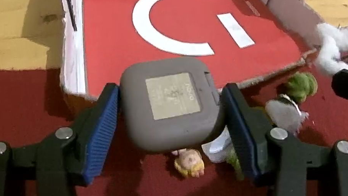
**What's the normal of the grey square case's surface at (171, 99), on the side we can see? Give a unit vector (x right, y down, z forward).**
(0.13, -0.41, -0.90)

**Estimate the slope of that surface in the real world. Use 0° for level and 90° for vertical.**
7 degrees

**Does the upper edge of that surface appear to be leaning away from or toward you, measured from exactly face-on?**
Away

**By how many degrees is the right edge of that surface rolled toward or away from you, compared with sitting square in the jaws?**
Away by 6 degrees

